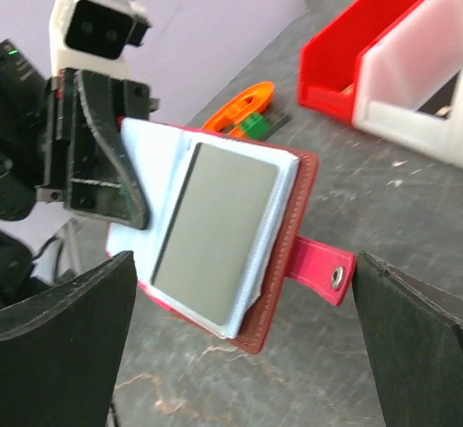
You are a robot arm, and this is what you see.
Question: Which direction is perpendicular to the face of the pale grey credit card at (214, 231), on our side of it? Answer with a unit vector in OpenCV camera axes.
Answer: [-0.55, -0.12, -0.83]

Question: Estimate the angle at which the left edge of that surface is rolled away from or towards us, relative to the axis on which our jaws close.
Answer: 31° away.

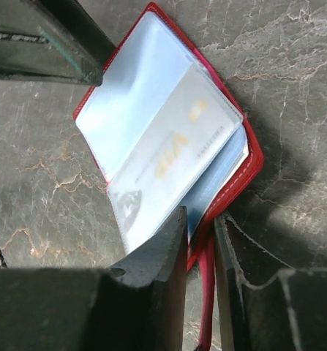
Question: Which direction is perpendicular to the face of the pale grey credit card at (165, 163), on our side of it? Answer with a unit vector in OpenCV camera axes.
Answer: [-0.76, -0.22, -0.62]

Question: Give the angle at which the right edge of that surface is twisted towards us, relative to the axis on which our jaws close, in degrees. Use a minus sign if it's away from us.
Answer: 42

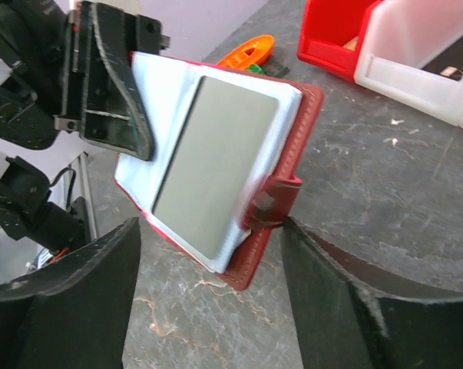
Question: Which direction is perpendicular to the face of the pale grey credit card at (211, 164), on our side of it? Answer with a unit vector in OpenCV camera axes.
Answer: [-0.56, -0.08, -0.82]

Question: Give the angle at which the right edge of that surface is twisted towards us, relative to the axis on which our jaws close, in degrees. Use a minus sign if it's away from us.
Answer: 37

